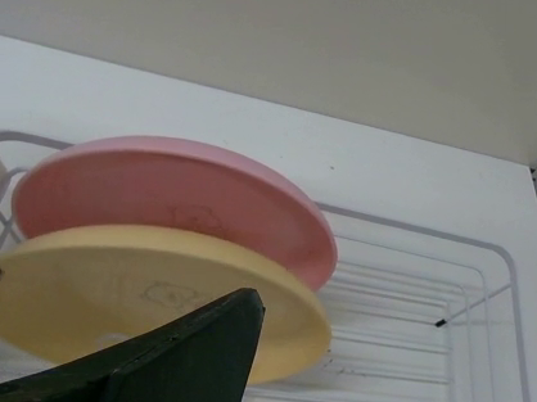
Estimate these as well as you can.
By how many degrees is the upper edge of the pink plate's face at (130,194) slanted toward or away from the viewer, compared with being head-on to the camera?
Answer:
toward by 55°
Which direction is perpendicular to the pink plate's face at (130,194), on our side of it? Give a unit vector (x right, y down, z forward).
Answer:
(-0.05, 0.81, -0.58)
